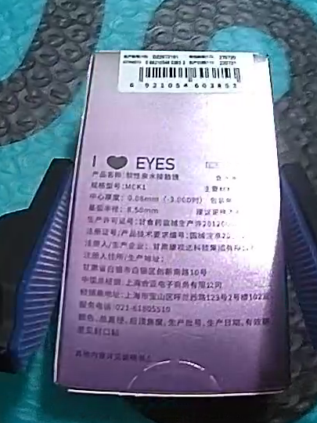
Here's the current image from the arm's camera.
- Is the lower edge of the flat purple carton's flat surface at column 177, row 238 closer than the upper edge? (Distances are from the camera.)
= Yes
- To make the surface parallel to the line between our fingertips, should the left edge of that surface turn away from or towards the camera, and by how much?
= Turn it 2° away from the camera
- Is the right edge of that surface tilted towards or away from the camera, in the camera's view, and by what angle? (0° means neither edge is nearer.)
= 4° away
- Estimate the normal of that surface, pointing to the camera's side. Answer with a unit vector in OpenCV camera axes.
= x=0.02, y=-0.28, z=-0.96
